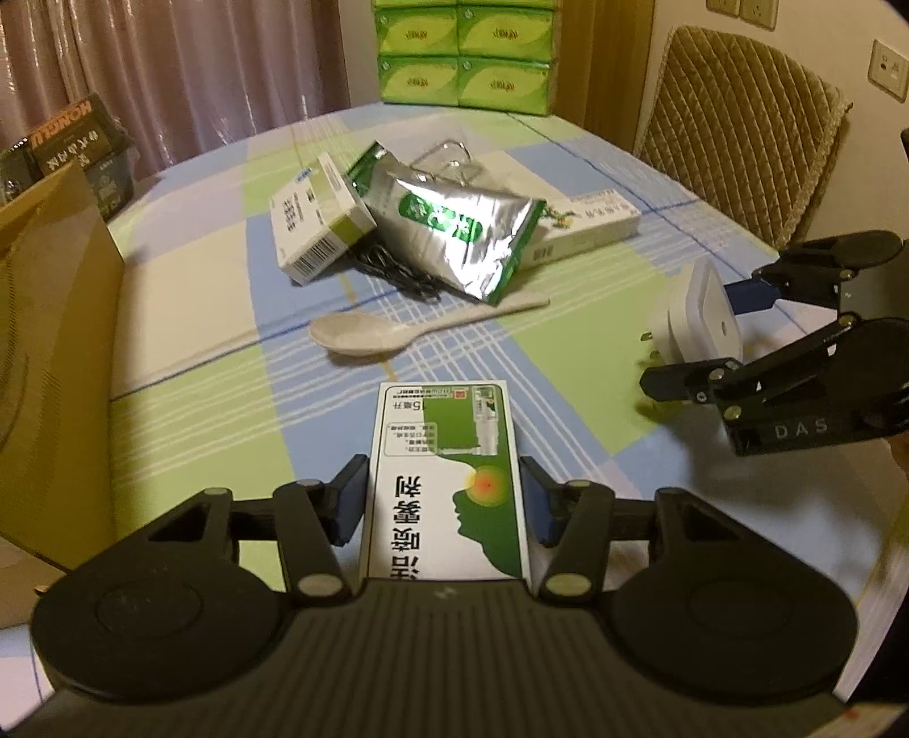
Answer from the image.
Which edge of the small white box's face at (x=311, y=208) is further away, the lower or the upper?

the upper edge

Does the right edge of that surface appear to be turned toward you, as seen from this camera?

yes

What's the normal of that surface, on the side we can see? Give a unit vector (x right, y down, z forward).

[-0.44, -0.39, -0.81]

